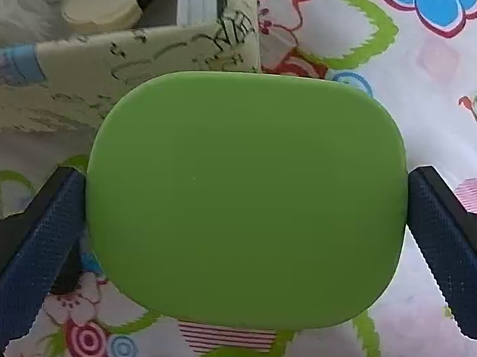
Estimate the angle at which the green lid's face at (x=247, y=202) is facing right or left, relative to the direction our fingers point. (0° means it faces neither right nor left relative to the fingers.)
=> 3 degrees left
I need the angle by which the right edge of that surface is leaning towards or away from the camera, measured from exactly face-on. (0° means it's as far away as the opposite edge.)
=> 2 degrees towards
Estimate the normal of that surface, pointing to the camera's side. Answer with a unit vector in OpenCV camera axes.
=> (-0.06, 0.06, -1.00)
